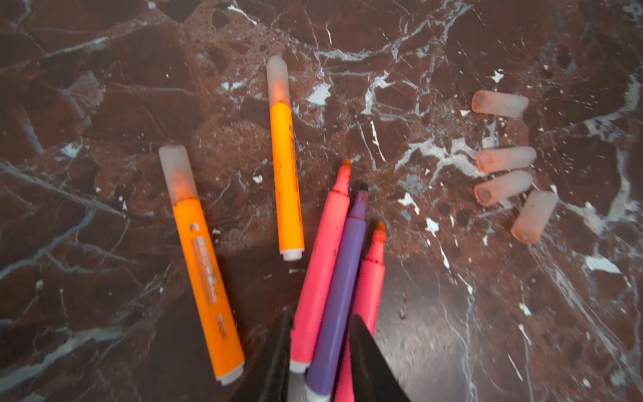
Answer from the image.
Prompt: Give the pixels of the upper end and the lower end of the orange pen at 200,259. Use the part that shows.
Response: 171,145 and 232,382

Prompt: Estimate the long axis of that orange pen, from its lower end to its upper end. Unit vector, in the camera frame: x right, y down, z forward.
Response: x=-0.37, y=-0.91, z=0.19

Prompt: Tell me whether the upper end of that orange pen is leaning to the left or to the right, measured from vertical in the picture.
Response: left

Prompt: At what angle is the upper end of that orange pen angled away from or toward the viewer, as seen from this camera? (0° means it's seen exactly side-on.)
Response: away by 10 degrees

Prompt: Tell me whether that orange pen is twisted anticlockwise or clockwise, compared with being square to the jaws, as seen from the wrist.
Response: anticlockwise

